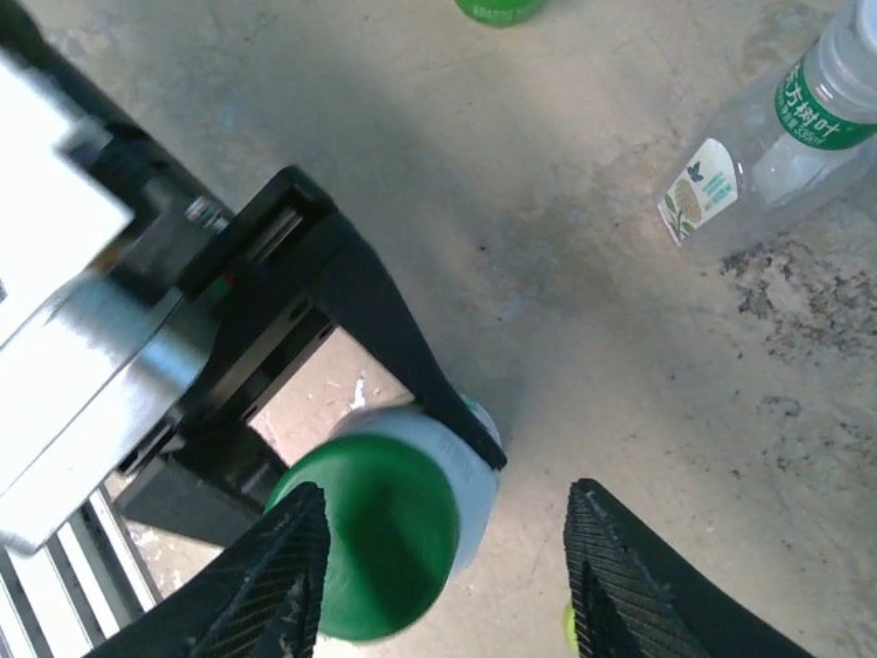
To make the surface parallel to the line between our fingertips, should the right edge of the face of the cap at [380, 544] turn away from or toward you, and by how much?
turn it 5° away from me
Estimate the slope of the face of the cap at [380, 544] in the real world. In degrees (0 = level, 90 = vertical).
4°
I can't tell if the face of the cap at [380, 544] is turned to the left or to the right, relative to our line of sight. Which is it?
left
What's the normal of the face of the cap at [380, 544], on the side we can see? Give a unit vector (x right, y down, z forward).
x=-0.10, y=-0.12, z=-0.99
